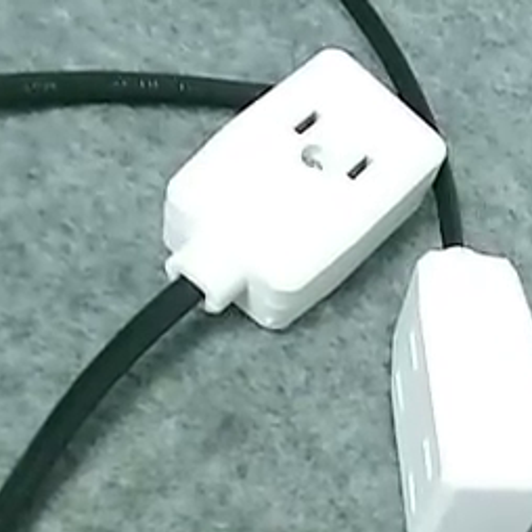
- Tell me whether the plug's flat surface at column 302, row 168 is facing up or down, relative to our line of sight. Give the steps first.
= Normal (right, down, forward): [0.18, -0.49, -0.85]
Result: Up
